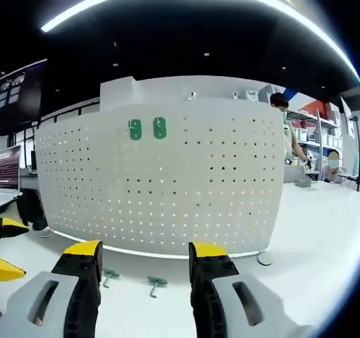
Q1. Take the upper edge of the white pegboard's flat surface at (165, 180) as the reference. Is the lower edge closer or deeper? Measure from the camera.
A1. deeper

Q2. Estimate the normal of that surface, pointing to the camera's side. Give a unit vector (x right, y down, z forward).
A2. [-0.03, 0.13, -0.99]

